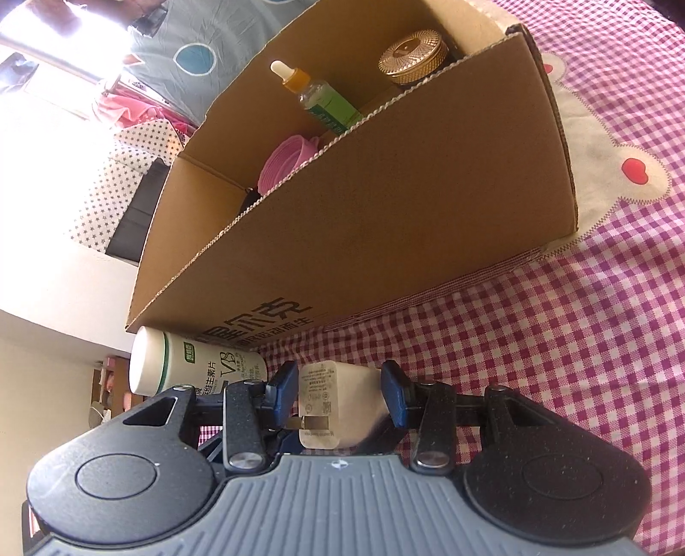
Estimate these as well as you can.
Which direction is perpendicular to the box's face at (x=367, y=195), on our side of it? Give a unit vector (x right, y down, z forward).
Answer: [0.05, 0.89, -0.46]
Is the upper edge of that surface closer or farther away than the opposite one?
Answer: closer
